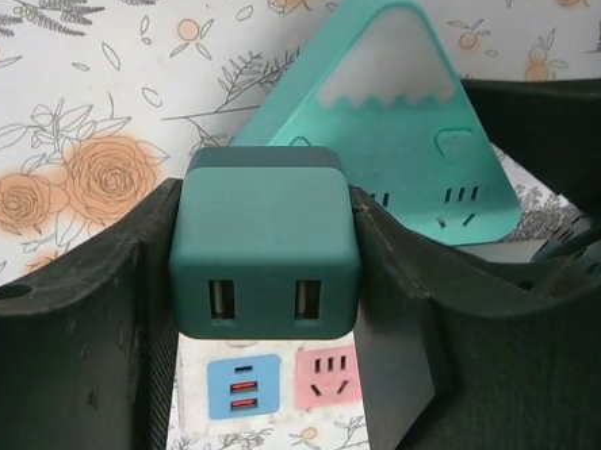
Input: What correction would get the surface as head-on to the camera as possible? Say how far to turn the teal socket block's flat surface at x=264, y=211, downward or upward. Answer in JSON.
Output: {"turn": "down", "degrees": 45}
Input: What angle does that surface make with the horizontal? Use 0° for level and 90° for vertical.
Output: 70 deg.
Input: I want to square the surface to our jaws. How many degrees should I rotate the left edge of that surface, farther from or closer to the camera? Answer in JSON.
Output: {"turn": "none", "degrees": 0}
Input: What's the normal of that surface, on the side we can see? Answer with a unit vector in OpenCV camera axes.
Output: (0.03, -0.70, -0.72)
